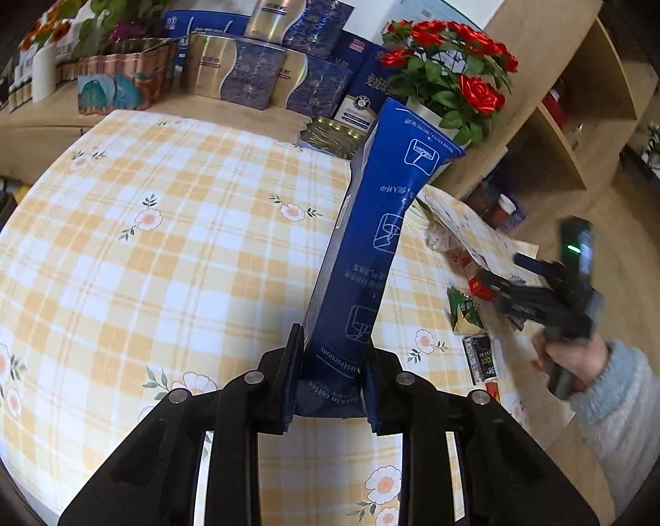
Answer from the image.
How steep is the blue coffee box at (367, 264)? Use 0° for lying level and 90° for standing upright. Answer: 43 degrees
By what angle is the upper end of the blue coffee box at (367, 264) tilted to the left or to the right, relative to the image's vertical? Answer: right by 18 degrees
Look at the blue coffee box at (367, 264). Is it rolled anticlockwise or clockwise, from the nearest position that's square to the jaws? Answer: clockwise
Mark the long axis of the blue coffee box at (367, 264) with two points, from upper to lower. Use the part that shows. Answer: (412, 104) and (311, 421)
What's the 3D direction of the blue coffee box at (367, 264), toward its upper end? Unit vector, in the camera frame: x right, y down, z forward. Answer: (0.30, -0.95, -0.02)
